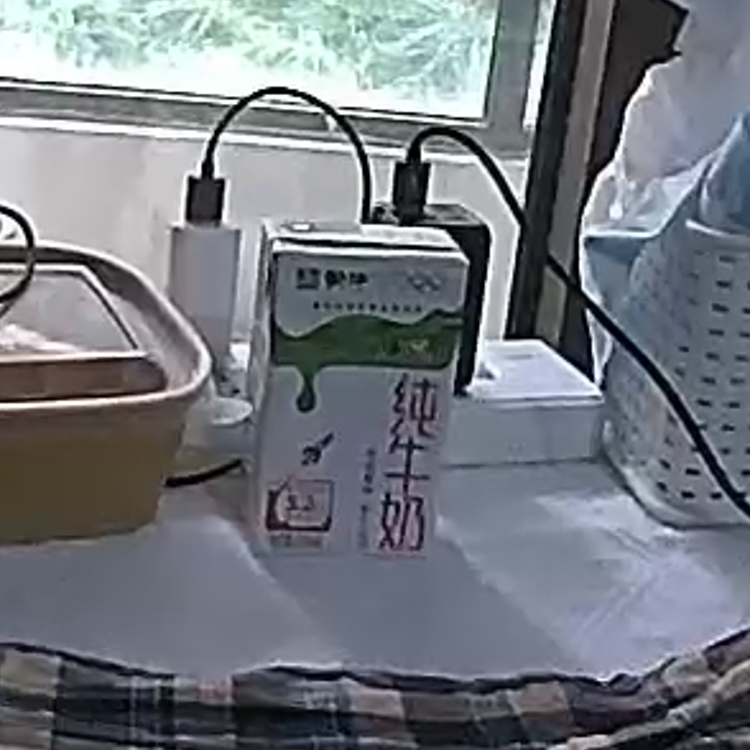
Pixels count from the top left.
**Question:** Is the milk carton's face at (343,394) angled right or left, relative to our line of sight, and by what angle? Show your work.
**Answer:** Normal (right, down, forward): (0.16, 0.33, -0.93)
Result: 9° right

